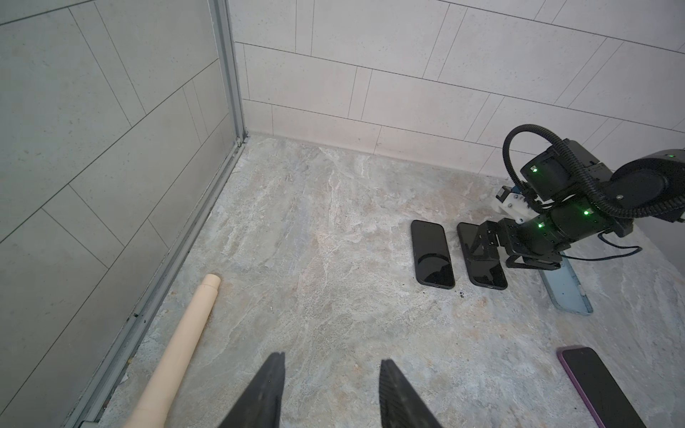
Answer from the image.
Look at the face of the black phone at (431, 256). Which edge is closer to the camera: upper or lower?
Lower.
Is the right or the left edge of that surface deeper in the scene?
Right.
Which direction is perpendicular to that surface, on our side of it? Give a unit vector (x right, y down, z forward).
x=0.17, y=-0.67, z=-0.73
